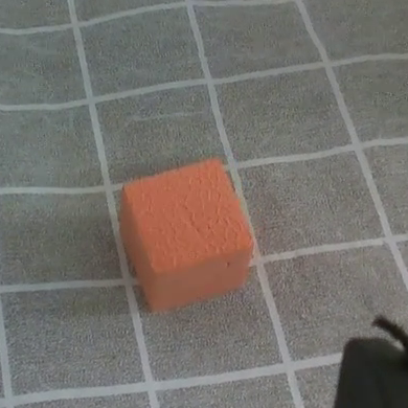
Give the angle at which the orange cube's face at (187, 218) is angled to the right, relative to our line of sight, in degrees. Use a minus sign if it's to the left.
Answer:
6
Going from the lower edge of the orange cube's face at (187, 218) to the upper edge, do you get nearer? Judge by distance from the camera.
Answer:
No
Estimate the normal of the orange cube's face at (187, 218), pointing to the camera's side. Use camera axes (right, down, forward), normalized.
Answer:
(0.10, -0.49, -0.86)
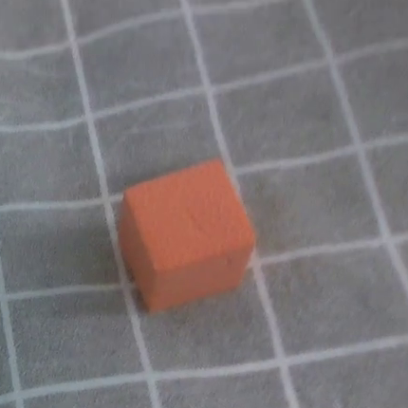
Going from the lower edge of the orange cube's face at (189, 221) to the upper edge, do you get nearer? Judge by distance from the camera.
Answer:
No
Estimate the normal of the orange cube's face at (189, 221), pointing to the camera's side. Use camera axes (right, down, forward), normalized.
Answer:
(0.10, -0.46, -0.88)
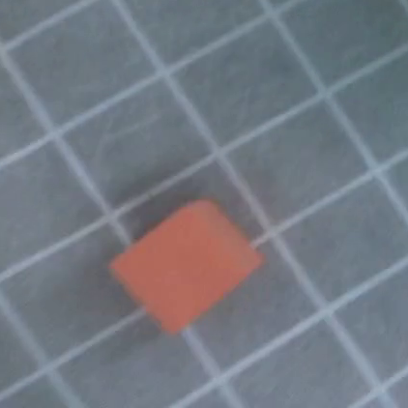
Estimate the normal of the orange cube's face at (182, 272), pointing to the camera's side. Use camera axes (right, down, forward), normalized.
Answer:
(-0.24, 0.10, -0.97)
